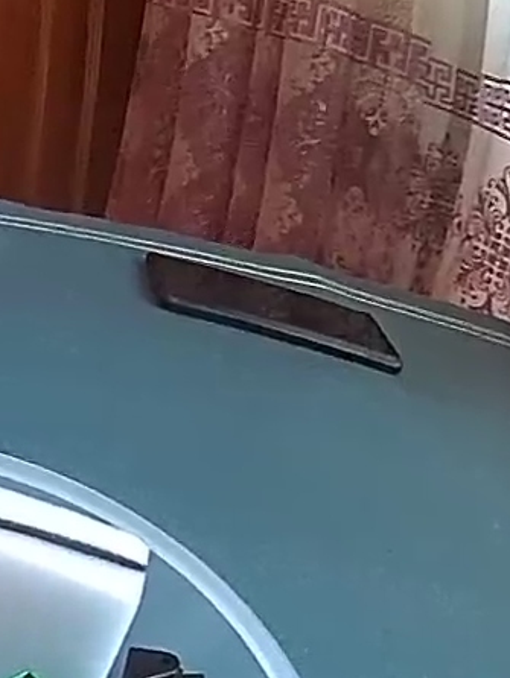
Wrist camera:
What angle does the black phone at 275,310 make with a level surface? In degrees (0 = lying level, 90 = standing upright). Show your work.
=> Ends: right 404,352; left 143,273
Axis, left to right (right, down, forward): (0.94, 0.23, 0.26)
Up: (0.32, -0.89, -0.32)
Result: 1°
